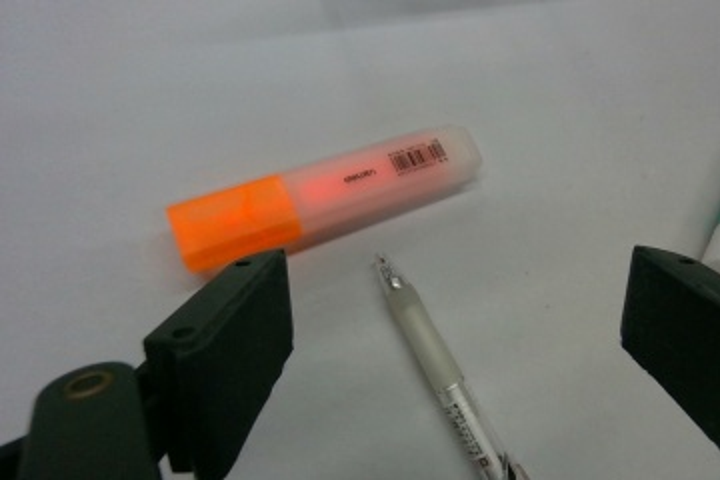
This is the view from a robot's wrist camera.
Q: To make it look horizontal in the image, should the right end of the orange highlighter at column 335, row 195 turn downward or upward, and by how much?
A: Turn it down by 17 degrees
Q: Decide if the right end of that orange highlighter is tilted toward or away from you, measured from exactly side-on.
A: Away
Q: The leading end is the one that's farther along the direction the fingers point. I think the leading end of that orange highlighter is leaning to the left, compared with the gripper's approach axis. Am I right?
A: No
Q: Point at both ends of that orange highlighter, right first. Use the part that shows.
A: column 477, row 151 and column 177, row 244
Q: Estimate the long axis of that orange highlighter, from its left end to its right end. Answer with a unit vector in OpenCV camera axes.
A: [0.91, -0.33, 0.24]
